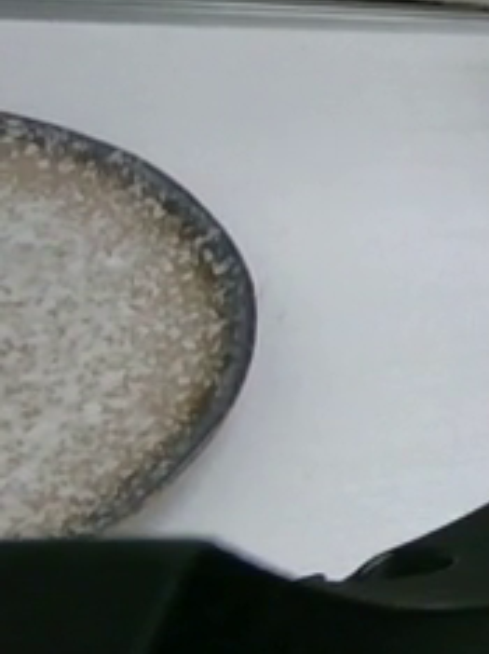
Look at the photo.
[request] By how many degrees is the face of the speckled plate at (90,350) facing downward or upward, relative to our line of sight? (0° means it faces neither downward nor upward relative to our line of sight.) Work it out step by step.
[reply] Normal (right, down, forward): [0.00, -0.67, -0.75]
Result: 41° upward
